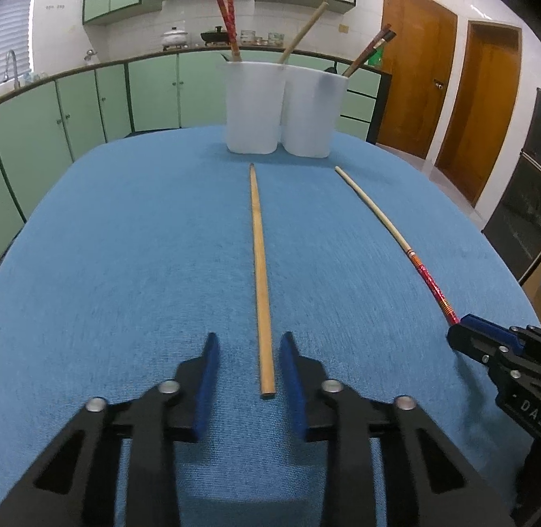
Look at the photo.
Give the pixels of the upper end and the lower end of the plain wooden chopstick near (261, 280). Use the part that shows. (252, 163) and (268, 397)
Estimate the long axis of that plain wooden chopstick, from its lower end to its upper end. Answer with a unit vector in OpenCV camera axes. [-0.08, -0.74, 0.67]
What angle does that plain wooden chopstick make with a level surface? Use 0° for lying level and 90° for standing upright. 0°
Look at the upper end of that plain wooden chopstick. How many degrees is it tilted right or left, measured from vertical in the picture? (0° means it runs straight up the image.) 4° left
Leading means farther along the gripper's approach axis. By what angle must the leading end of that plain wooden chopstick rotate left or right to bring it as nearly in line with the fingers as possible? turn it 1° right
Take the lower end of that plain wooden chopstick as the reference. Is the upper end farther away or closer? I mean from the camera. farther away
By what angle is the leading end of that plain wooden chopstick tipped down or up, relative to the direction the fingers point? 35° up
